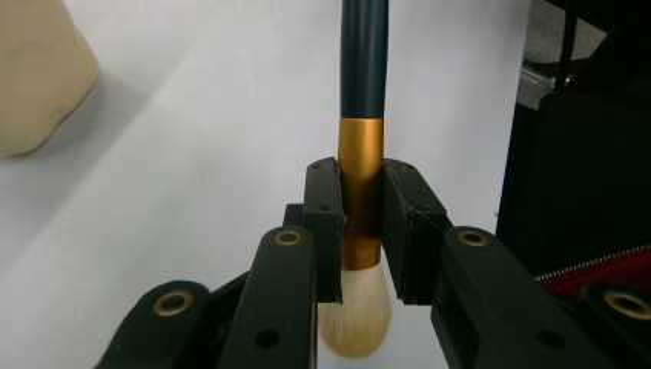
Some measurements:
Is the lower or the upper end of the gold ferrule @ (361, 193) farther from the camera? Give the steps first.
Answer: Ends: lower (363, 270); upper (360, 118)
Axis, upper to lower (right, down, forward): (0.06, 0.95, 0.31)
Result: lower
